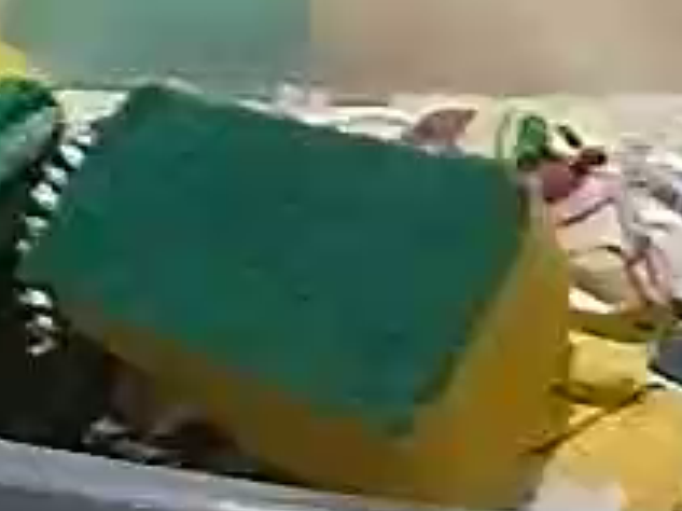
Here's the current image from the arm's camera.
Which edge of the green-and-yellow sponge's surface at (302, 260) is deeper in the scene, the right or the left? the left edge
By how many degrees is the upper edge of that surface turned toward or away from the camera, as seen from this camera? away from the camera by 31 degrees
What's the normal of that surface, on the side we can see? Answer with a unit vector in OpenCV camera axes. (-0.34, -0.48, -0.81)
